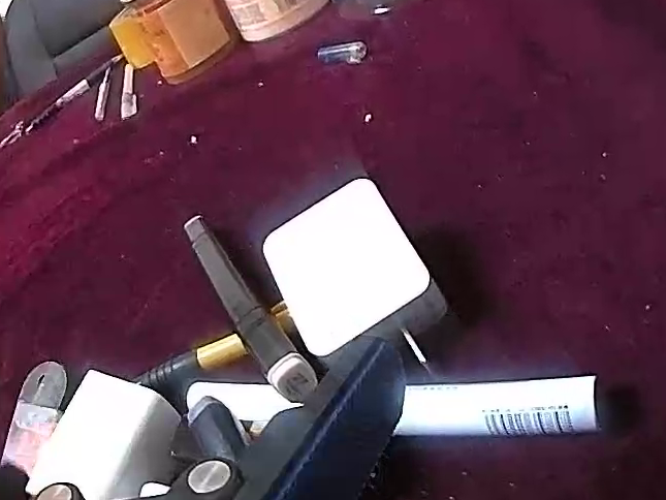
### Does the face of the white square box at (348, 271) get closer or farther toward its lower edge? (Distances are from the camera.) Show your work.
Normal (right, down, forward): [-0.39, -0.47, -0.79]
Result: Closer

